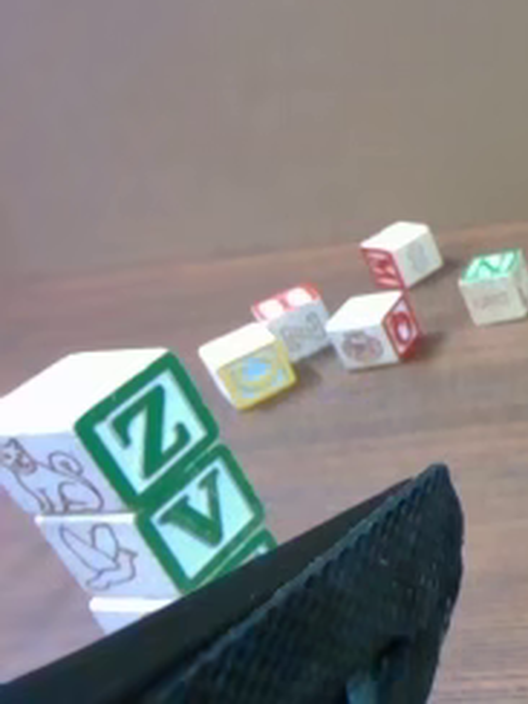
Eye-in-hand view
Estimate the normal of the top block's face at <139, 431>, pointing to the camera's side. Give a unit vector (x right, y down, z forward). x=0.71, y=0.03, z=-0.70
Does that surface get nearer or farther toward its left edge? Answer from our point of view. Nearer
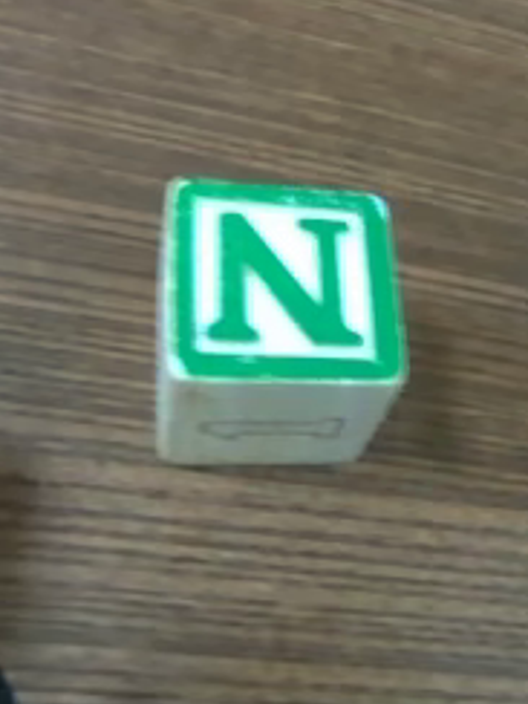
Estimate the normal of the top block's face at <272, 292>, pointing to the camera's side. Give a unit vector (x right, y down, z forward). x=0.12, y=-0.44, z=-0.89
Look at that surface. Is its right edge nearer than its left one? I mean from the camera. No
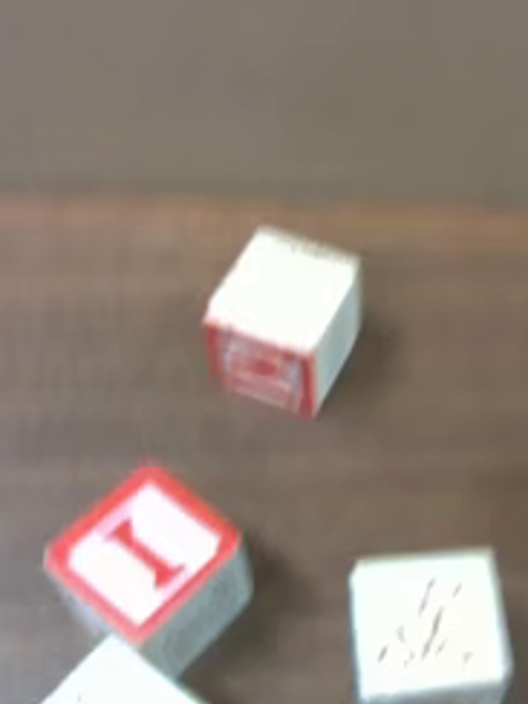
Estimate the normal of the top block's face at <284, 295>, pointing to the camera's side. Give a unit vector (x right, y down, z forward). x=-0.08, y=-0.60, z=-0.80
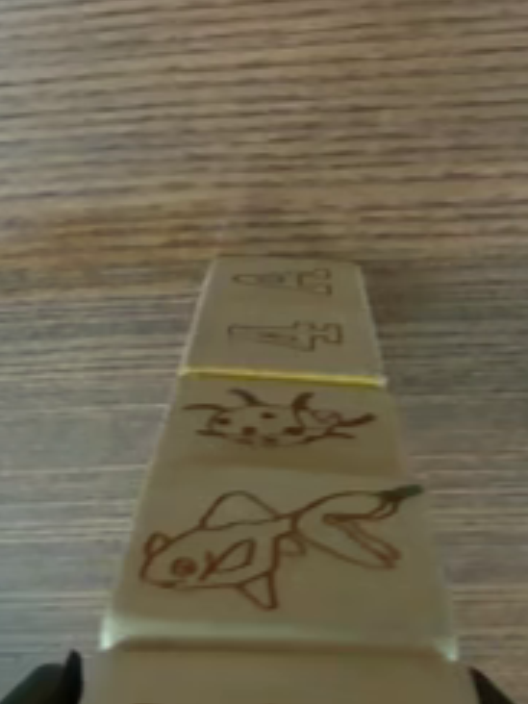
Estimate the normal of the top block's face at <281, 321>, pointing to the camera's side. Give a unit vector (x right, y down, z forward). x=0.03, y=-0.94, z=-0.35
